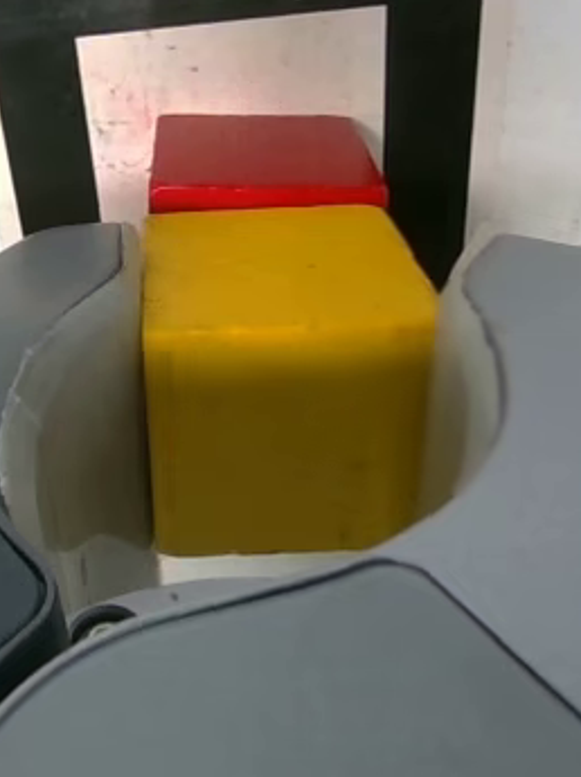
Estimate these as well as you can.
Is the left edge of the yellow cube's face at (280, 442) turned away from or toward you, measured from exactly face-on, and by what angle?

Toward me by 6 degrees.

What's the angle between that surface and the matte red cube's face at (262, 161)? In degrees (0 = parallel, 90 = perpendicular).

84 degrees.

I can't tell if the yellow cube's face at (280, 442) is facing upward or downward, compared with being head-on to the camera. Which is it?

Downward.

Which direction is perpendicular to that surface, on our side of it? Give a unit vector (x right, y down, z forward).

x=0.10, y=0.49, z=-0.86

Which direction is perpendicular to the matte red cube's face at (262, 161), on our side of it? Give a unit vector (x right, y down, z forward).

x=0.07, y=-0.81, z=-0.58

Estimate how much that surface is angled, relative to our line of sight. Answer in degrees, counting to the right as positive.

6

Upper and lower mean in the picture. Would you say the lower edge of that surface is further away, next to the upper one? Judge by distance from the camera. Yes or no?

No.

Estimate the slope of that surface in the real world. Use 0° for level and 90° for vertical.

89 degrees.

